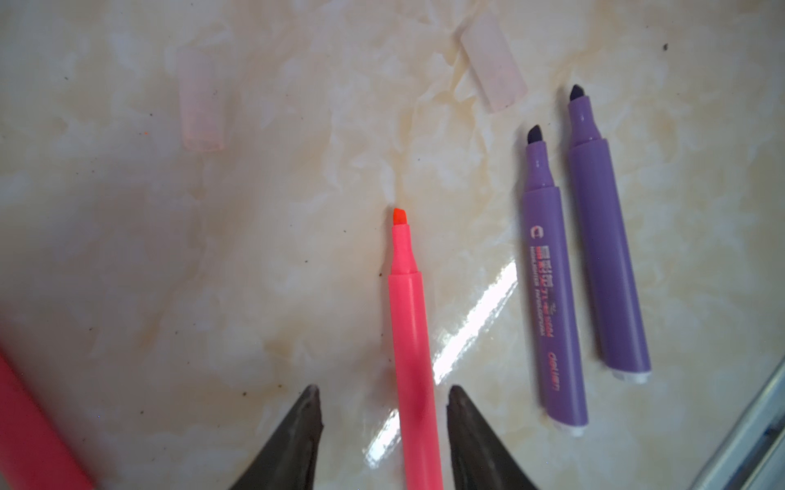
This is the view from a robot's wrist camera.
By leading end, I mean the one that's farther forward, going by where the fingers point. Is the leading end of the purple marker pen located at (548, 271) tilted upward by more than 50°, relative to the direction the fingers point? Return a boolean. True
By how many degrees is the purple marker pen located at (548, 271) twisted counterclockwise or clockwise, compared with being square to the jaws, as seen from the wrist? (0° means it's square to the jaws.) 6° counterclockwise.
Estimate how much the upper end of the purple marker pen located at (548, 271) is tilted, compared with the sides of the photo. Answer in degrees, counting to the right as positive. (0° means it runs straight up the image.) -7
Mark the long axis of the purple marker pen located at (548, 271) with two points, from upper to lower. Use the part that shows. (531, 127) and (568, 434)
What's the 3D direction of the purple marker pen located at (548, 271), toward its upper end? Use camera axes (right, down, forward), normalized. (-0.10, -0.99, 0.04)
